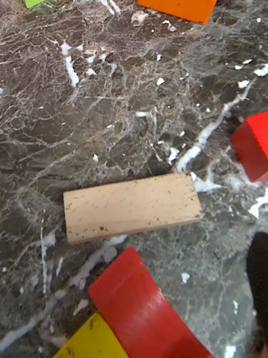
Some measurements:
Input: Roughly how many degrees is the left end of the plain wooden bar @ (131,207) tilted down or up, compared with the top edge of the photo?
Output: down by 11°
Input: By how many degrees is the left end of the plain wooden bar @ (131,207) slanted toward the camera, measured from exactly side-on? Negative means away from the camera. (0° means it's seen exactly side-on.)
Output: 6
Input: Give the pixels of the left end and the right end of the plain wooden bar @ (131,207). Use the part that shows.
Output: (65,220) and (198,194)
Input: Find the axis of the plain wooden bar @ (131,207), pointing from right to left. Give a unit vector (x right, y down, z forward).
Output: [-0.98, 0.18, -0.12]
